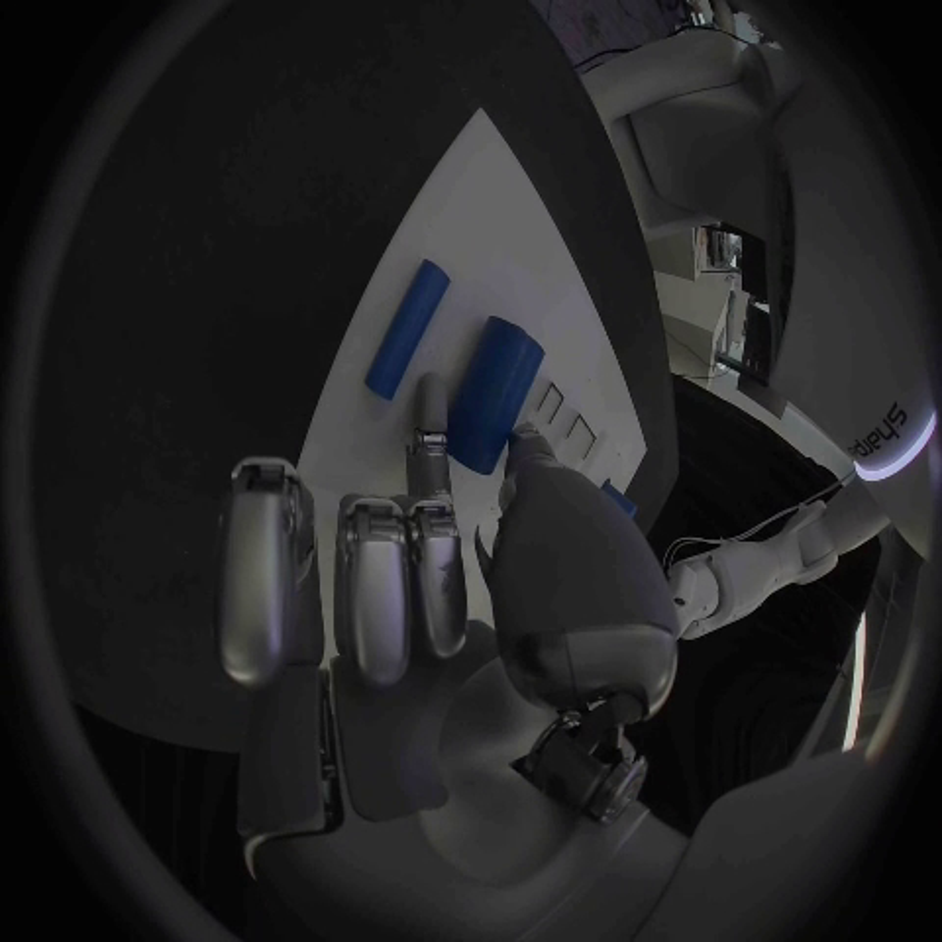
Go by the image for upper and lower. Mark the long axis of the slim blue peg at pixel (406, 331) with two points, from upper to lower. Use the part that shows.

(439, 267) and (376, 395)

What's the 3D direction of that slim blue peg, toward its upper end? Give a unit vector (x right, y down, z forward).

x=0.54, y=-0.82, z=-0.18

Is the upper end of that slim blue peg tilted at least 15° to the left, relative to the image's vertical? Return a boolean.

False

